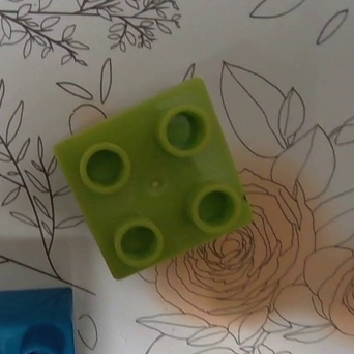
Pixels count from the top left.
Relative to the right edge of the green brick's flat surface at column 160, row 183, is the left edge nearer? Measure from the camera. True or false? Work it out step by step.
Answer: Normal (right, down, forward): x=0.25, y=0.09, z=-0.96
Result: true
